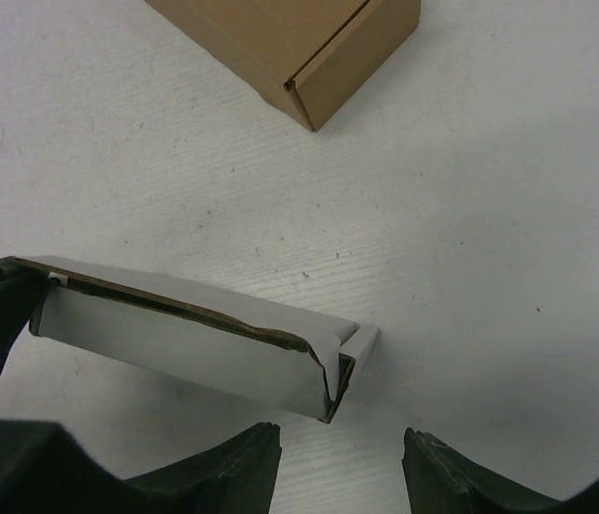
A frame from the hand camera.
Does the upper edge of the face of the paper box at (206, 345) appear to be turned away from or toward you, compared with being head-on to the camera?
Toward

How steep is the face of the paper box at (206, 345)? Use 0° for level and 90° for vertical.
19 degrees

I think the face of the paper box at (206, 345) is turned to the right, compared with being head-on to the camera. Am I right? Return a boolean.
False

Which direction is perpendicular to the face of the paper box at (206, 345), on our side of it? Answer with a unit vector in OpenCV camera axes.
[-0.33, 0.16, -0.93]

